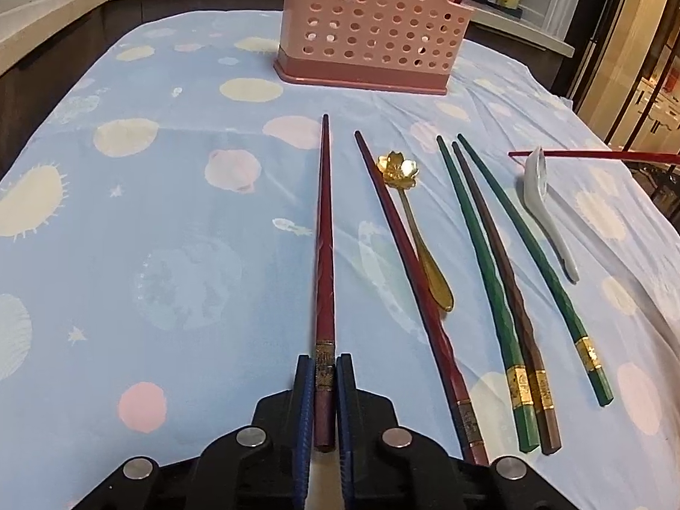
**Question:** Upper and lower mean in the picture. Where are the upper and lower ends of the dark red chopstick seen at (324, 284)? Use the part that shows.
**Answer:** (325, 114) and (323, 453)

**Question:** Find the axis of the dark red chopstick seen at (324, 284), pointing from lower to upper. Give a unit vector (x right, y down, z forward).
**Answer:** (-0.03, -0.70, 0.71)

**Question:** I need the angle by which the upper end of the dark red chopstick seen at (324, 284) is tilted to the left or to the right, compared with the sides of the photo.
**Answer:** 0 degrees

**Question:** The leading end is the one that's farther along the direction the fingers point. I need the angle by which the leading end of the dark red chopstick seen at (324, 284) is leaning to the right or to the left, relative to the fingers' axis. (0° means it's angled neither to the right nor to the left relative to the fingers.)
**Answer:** 1 degree right

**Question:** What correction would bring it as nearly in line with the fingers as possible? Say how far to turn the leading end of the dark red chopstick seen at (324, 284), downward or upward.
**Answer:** Turn it 31 degrees down

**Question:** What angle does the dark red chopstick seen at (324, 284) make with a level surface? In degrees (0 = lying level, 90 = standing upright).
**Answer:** 4 degrees

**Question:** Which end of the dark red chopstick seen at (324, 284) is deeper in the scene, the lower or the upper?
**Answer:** Upper

